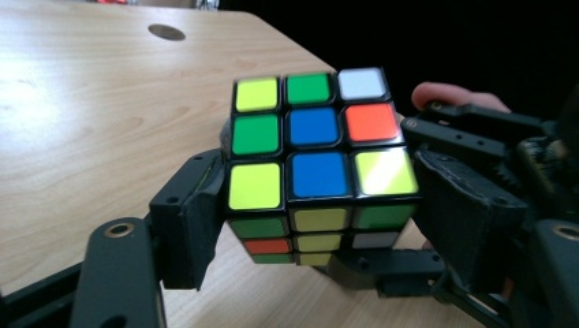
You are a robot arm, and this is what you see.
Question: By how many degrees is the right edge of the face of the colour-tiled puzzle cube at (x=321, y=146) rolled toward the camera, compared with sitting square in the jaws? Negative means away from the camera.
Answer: 6

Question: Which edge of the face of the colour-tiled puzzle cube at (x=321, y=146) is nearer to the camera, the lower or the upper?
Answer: Lower

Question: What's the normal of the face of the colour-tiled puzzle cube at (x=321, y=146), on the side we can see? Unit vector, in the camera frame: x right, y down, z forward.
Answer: x=-0.10, y=-0.50, z=-0.86

